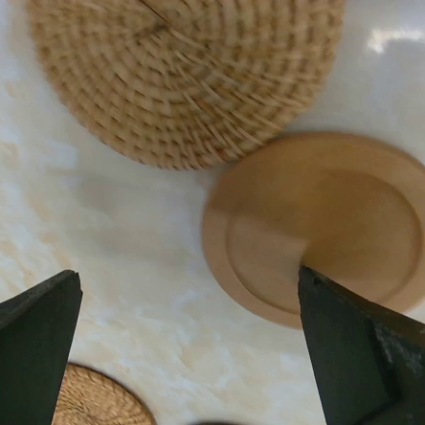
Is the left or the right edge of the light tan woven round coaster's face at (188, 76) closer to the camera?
The right edge.
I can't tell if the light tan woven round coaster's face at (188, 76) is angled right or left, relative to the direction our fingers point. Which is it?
Left.
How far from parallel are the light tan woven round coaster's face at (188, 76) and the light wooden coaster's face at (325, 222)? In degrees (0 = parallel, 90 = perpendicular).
3 degrees.
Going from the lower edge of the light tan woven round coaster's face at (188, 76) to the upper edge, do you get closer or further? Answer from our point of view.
Closer.
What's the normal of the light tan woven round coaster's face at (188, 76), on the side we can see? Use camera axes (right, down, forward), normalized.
[-0.23, 0.48, -0.85]
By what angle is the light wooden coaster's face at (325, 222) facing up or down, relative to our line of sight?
32 degrees down.
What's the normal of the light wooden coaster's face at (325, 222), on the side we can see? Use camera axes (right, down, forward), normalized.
[-0.21, 0.51, -0.83]
